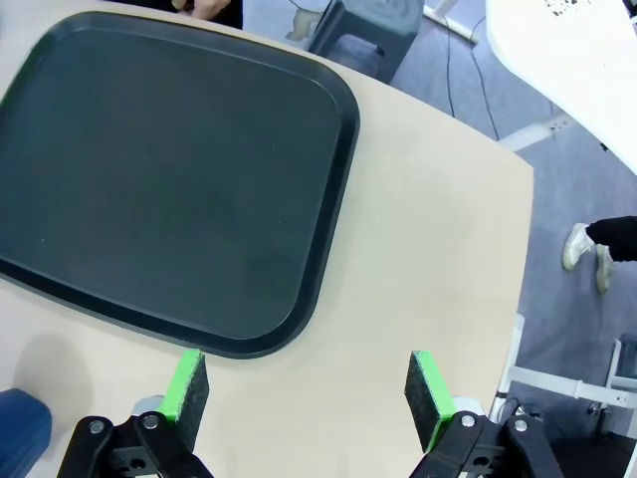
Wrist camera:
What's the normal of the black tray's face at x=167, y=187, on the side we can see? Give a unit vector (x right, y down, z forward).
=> x=0.24, y=-0.11, z=-0.96
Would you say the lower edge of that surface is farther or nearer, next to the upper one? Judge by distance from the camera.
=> nearer
